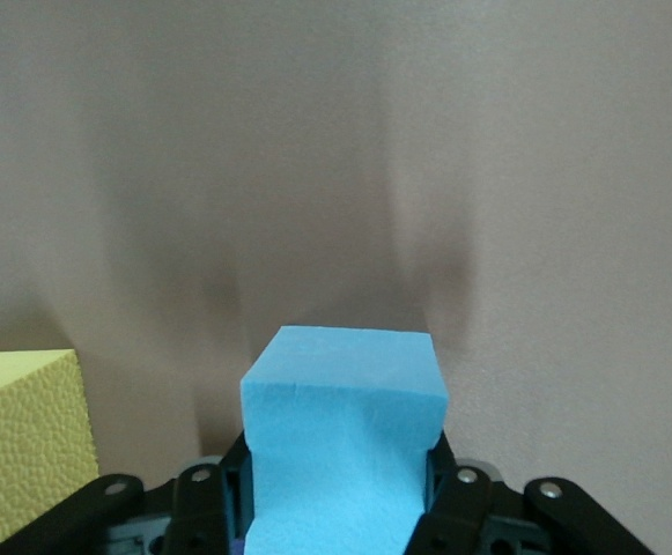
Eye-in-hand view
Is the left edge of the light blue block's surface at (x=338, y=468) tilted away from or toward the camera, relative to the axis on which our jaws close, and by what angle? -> 0 degrees
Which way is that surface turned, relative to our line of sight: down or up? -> down
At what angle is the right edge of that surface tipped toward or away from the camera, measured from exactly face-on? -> 4 degrees toward the camera
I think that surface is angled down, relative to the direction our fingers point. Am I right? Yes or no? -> yes
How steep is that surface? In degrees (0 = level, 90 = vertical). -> 3 degrees
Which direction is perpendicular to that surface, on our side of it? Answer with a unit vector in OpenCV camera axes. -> [-0.07, 0.22, -0.97]
